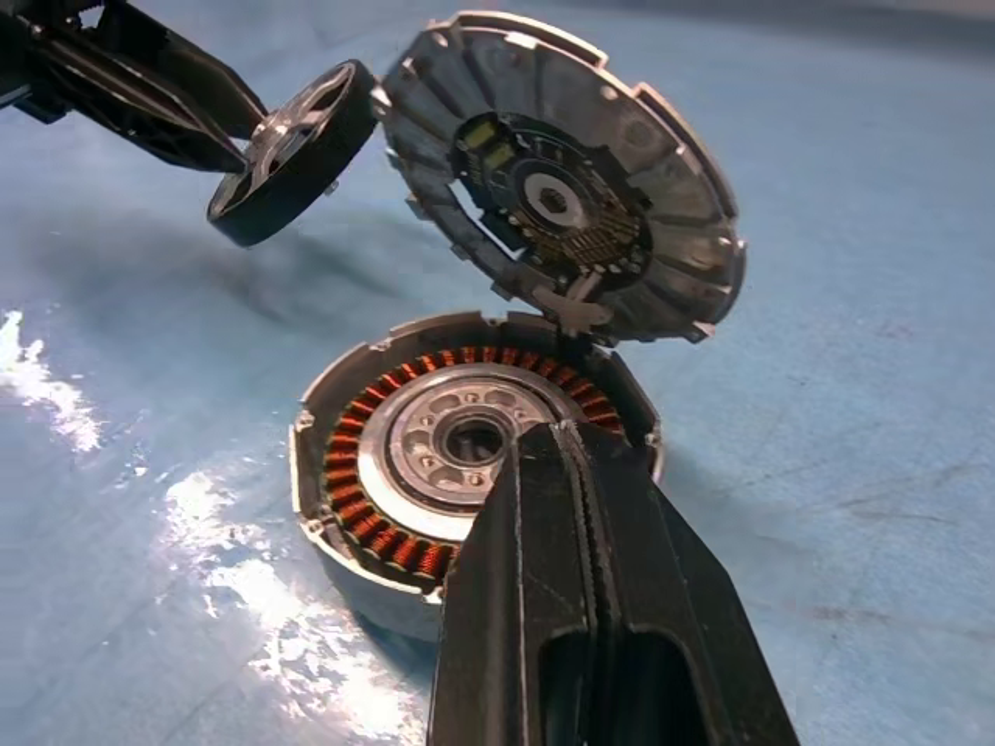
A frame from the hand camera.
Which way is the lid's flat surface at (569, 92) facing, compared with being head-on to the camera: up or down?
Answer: Down
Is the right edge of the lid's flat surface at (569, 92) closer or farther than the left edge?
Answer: Closer
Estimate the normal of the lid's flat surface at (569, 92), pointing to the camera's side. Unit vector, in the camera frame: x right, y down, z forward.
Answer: (-0.55, 0.77, -0.32)
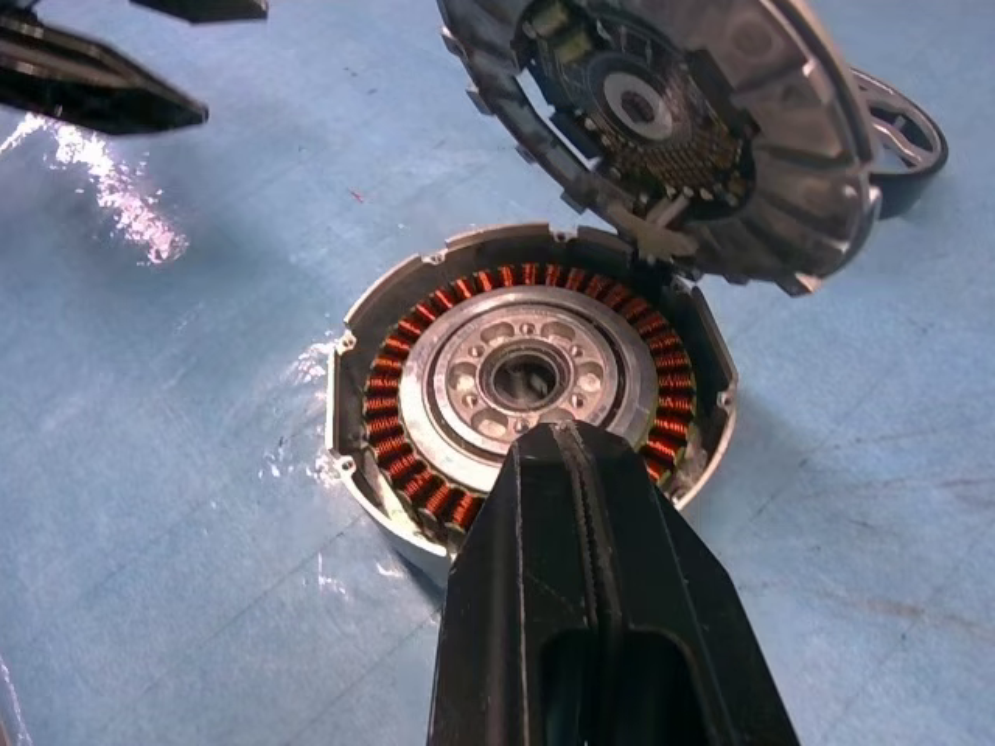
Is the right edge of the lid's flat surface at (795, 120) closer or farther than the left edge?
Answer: Closer
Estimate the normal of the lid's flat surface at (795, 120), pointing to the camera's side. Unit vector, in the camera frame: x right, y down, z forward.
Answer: (-0.72, 0.69, -0.01)
